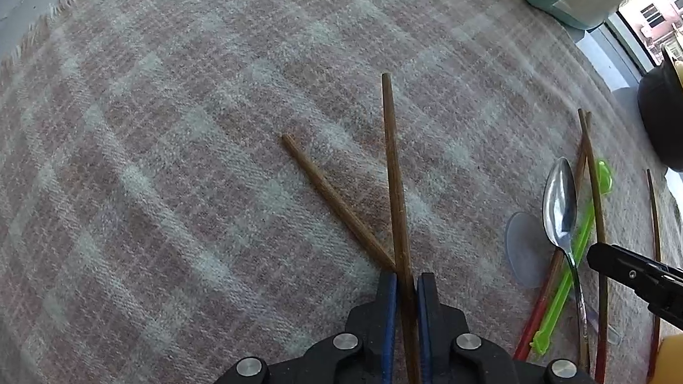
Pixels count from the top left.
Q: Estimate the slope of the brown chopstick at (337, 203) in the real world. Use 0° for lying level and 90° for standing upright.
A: 1°.
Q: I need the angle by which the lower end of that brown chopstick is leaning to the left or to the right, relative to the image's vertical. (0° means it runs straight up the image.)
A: To the right by 39°.
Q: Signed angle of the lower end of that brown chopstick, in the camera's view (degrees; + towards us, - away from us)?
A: 4
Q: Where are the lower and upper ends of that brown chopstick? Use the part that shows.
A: (394, 271) and (283, 133)
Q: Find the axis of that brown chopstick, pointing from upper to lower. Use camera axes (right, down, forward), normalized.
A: x=0.63, y=0.78, z=-0.08
